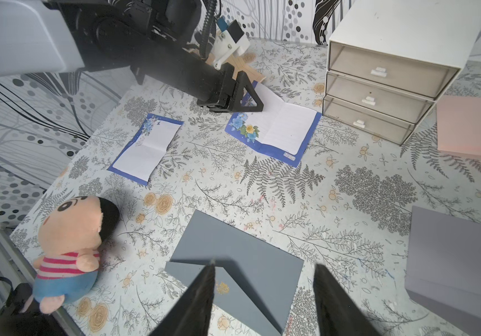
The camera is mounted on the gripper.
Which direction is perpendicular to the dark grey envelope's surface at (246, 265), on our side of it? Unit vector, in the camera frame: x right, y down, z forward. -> (-0.33, -0.41, -0.85)
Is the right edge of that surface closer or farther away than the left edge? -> closer
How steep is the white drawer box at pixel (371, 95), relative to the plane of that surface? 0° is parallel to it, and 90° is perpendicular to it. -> 2°
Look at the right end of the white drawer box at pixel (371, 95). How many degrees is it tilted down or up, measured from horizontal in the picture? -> 19° down
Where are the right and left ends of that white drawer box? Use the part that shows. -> (426, 115) and (324, 79)
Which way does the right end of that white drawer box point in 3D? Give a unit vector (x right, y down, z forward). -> (0.75, 0.46, -0.47)
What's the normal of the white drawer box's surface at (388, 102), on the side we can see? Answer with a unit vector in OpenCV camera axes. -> (-0.59, 0.78, -0.21)
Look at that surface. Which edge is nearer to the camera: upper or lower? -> the upper edge
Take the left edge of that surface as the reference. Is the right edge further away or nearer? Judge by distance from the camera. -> nearer
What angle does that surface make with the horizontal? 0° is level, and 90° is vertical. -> 87°
